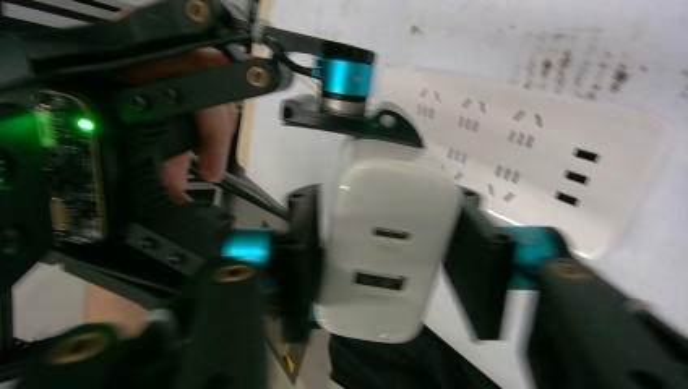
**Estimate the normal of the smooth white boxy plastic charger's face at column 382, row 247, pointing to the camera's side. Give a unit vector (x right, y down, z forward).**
[-0.02, 0.31, -0.95]

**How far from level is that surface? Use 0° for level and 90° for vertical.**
50 degrees

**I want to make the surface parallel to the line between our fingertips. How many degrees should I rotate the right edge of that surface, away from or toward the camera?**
turn it 1 degree away from the camera

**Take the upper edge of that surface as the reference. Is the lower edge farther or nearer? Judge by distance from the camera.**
farther

